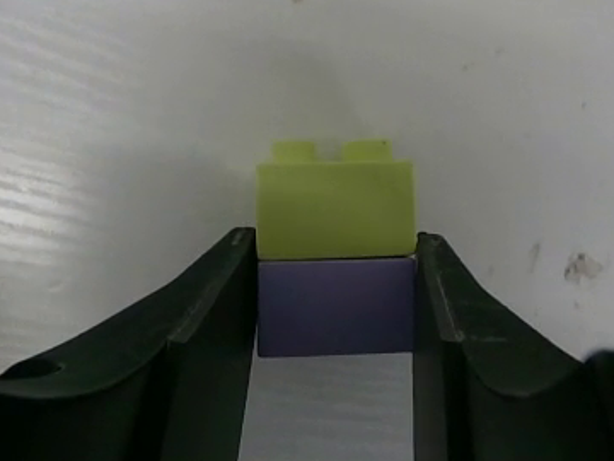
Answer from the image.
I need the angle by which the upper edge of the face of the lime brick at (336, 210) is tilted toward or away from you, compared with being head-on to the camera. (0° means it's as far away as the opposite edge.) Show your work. Normal (right, down, forward): (0.04, 0.08, -1.00)
Result: 3 degrees toward
